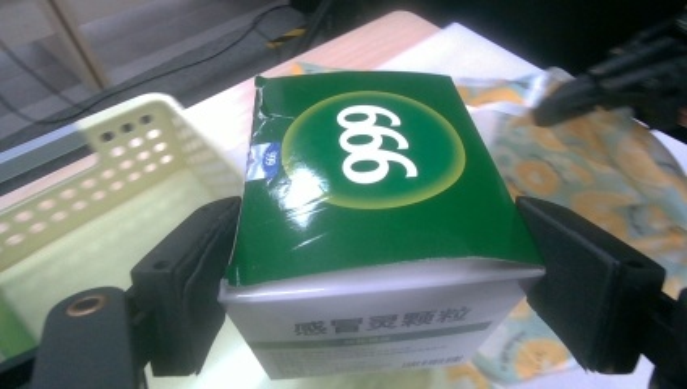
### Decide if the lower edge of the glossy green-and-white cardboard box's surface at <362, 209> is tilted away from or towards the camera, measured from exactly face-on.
towards

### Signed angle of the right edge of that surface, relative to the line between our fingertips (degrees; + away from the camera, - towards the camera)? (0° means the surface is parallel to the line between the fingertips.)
-1

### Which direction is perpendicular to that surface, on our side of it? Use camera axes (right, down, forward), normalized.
x=-0.02, y=-0.62, z=-0.78

